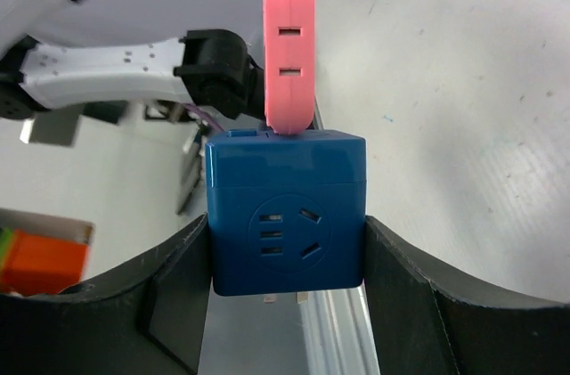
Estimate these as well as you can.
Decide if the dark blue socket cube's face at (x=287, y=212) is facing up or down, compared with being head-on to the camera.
down
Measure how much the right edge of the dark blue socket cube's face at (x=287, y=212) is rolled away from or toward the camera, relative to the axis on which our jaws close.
6° away
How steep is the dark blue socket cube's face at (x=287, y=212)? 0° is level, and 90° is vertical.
69°
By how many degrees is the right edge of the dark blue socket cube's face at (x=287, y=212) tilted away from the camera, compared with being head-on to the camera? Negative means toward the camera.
5
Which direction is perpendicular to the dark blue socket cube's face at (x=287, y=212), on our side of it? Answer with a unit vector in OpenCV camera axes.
[0.08, 0.19, -0.98]
